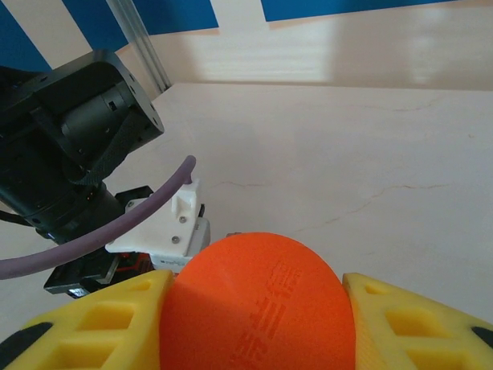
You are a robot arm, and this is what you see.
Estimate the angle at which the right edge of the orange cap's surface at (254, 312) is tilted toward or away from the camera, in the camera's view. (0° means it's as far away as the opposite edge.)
2 degrees away
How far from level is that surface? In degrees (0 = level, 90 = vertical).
25 degrees
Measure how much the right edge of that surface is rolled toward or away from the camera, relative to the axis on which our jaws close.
2 degrees away
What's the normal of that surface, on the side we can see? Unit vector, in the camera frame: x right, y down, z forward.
x=0.01, y=-0.49, z=-0.87
